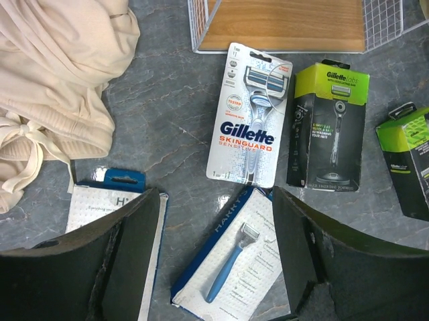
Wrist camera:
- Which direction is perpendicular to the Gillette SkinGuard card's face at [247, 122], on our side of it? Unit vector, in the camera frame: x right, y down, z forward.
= [0.27, -0.01, -0.96]
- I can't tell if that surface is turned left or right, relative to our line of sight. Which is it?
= right
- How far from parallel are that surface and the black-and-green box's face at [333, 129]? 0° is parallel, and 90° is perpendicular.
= 2°
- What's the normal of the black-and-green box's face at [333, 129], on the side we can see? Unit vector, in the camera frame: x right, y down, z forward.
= [0.26, 0.03, -0.97]
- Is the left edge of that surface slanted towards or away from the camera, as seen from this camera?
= towards the camera
